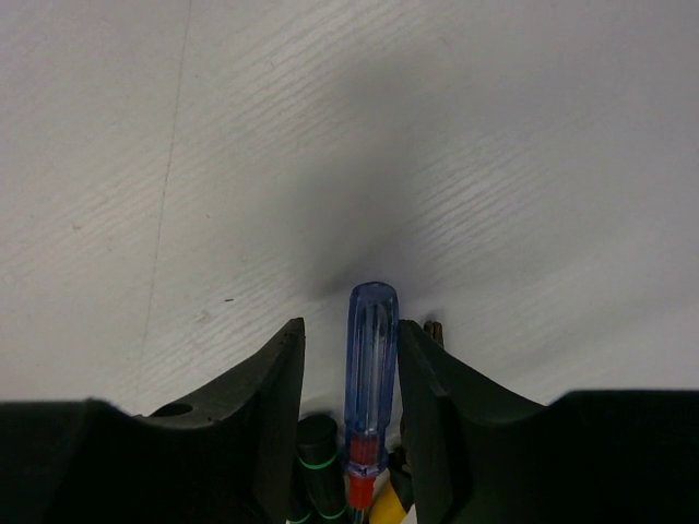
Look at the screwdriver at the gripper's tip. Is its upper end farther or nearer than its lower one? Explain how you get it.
Ends: upper [375, 282]; lower [361, 523]
Axis, lower to upper (right, down, forward): (0.03, -0.95, -0.30)
Result: nearer
